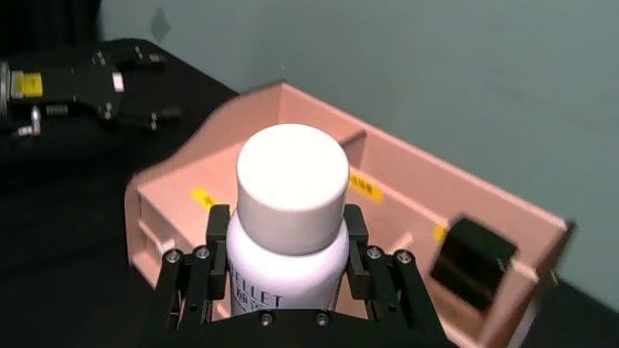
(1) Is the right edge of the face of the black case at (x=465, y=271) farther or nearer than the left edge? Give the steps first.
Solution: Normal (right, down, forward): [-0.64, 0.37, -0.68]
Result: nearer
